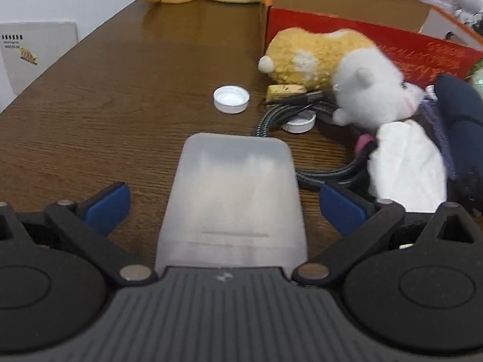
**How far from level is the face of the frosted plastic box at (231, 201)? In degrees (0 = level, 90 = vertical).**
2°

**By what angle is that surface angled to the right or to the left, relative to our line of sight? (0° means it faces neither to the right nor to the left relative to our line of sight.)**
right by 5°

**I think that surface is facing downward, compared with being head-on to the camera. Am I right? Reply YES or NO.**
NO

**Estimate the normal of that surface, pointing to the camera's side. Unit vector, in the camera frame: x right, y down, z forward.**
(0.09, -0.68, -0.73)

